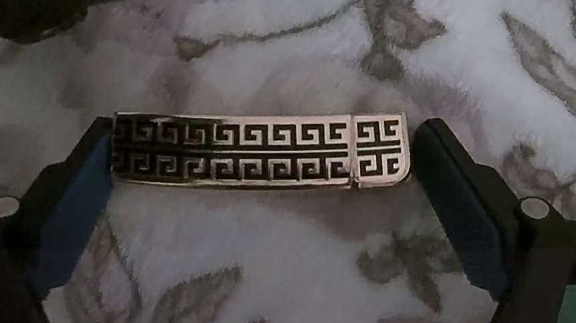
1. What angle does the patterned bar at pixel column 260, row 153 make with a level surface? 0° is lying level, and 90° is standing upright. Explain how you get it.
Ends: left column 111, row 151; right column 408, row 143
Axis, right to left (right, down, forward): x=-1.00, y=0.04, z=-0.03
Up: x=0.00, y=-0.09, z=-1.00
Result: 1 degree
